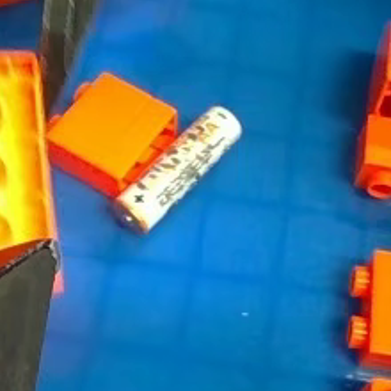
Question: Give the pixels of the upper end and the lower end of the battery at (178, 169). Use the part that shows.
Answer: (231, 114) and (124, 224)

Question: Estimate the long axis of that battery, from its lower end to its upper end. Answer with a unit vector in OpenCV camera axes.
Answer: (0.63, -0.68, 0.38)

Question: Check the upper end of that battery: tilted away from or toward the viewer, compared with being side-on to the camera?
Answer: Away

